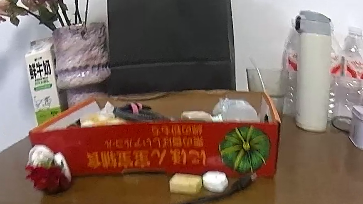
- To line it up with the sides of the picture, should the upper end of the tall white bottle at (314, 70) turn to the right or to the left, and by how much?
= turn it to the left by 1 degree
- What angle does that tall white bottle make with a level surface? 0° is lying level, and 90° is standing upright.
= 90 degrees
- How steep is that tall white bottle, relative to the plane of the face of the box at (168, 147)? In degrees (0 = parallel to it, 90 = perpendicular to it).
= 2 degrees
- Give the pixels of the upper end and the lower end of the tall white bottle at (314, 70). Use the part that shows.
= (314, 11) and (311, 130)
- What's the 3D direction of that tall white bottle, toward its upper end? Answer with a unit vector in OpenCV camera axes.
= (-0.07, -0.98, -0.18)
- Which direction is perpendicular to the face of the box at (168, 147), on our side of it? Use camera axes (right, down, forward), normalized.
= (-0.17, 0.23, -0.96)
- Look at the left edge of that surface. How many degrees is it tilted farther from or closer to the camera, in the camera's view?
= farther from the camera by 13 degrees
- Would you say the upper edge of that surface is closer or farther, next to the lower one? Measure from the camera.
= closer
